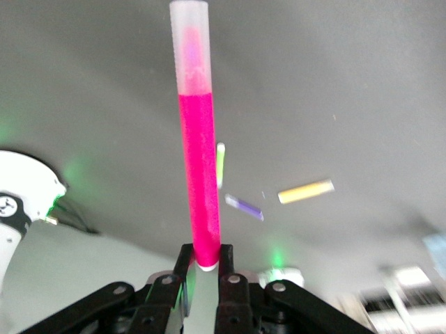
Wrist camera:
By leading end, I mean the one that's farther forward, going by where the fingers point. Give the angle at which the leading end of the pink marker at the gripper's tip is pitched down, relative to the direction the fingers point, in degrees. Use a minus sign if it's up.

70

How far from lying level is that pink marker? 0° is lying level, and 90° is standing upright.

27°.

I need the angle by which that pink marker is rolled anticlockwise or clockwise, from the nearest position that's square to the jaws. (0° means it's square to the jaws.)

Anticlockwise by 1°.

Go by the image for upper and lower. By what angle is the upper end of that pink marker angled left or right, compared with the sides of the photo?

Left by 5°.

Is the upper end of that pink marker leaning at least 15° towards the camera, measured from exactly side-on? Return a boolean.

True

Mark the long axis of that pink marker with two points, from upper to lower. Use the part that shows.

(186, 0) and (210, 270)

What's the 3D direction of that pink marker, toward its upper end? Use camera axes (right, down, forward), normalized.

x=-0.05, y=-0.91, z=-0.41

